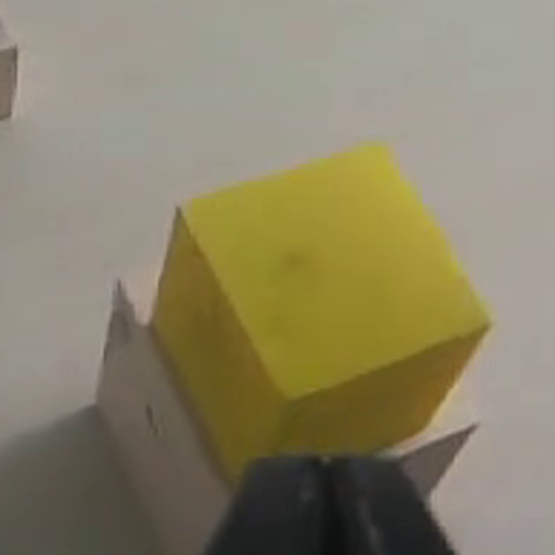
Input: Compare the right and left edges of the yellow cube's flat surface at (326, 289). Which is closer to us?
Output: Left.
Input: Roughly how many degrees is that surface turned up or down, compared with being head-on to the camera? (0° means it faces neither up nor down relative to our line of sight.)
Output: 33 deg up.
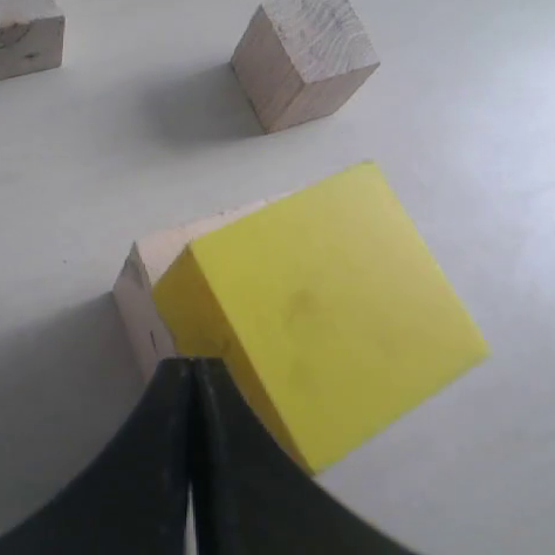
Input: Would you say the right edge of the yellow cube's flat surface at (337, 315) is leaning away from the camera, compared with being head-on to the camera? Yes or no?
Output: Yes.
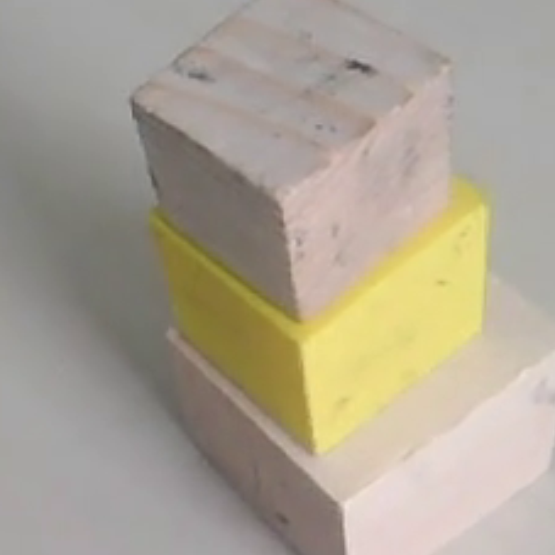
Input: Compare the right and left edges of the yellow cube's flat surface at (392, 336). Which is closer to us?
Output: Left.
